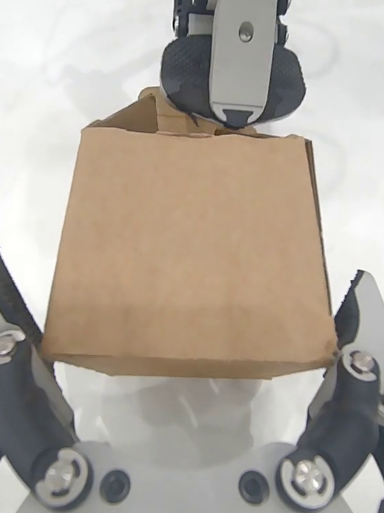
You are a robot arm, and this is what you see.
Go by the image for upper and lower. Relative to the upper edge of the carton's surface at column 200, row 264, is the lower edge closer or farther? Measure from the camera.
Closer
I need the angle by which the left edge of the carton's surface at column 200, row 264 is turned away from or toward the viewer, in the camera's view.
4° toward the viewer
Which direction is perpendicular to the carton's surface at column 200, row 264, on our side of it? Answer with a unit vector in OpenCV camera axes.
[0.03, -0.42, -0.91]
